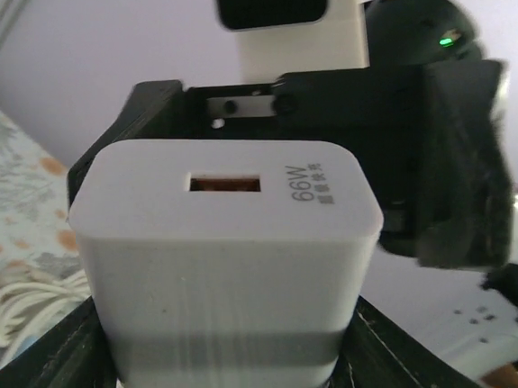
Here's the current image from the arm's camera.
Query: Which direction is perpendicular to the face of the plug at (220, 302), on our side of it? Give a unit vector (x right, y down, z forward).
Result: (0.06, 0.60, -0.80)
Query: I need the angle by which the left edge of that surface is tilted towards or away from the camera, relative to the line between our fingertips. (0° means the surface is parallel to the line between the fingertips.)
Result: 1° away from the camera.
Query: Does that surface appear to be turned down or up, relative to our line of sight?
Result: Down.
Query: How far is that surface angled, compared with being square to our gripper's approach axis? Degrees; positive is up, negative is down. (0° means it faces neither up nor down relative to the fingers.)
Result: -9
